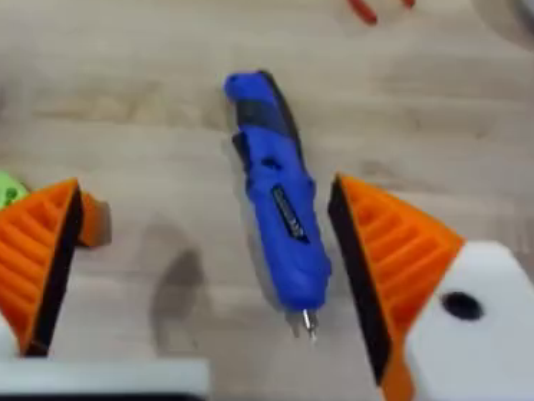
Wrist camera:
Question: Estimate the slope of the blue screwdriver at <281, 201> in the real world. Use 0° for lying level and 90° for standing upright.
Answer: 2°.

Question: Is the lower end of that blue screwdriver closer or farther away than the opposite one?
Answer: Closer.

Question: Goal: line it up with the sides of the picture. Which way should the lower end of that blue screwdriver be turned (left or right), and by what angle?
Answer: Turn it 13° left.

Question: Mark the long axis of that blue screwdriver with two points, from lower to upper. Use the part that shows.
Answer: <314, 340> and <251, 69>

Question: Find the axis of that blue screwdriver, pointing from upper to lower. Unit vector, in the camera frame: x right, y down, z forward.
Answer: (0.20, 0.94, -0.27)

